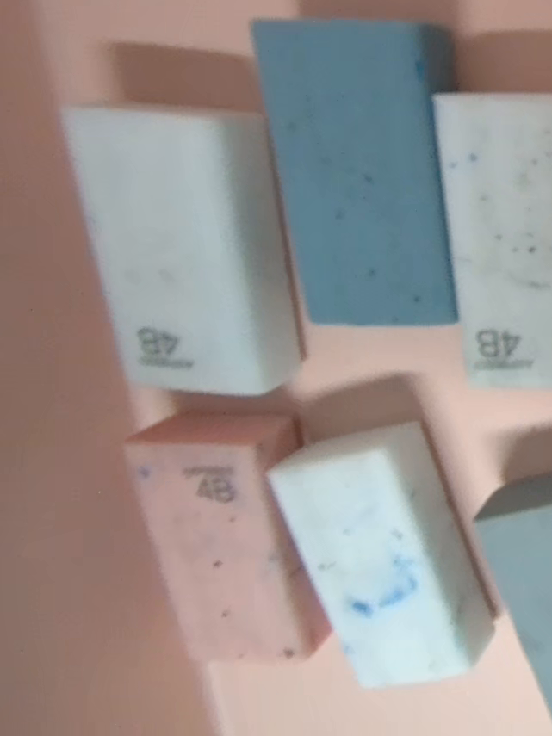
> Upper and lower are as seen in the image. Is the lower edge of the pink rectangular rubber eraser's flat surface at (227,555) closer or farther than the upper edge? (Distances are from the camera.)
farther
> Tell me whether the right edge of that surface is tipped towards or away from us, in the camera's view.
towards
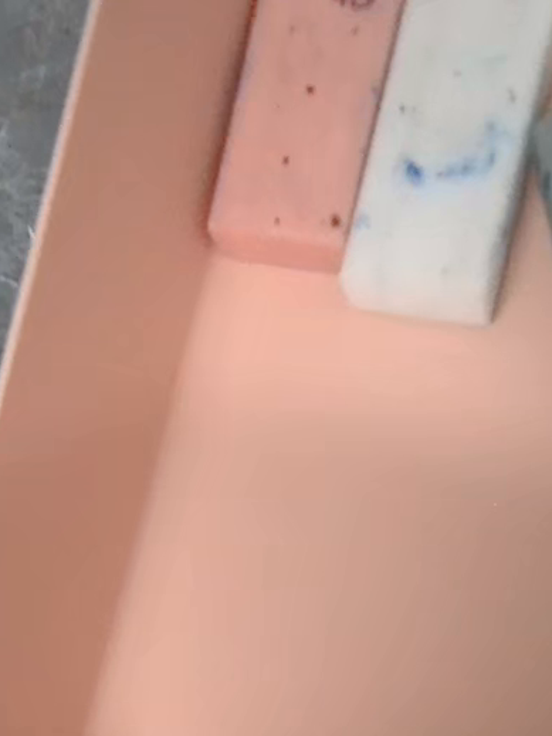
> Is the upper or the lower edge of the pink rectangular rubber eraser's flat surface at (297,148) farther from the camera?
upper
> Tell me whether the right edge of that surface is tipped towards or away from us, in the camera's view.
towards
